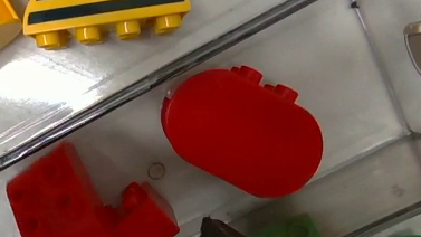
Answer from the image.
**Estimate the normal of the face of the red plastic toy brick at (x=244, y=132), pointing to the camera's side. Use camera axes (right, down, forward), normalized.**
x=0.18, y=0.08, z=-0.98

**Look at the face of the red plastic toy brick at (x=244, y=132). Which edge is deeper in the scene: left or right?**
right

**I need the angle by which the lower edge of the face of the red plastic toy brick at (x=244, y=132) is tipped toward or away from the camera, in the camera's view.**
7 deg away

